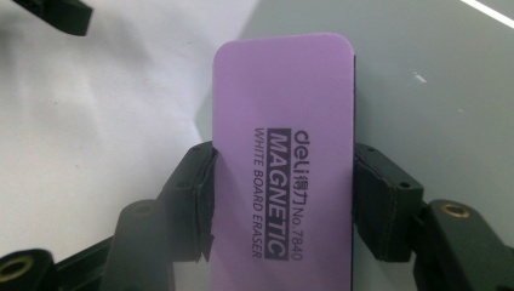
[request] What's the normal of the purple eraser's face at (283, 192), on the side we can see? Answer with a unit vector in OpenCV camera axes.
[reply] (-0.21, -0.03, -0.98)
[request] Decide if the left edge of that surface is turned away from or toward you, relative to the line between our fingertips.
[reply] Away.
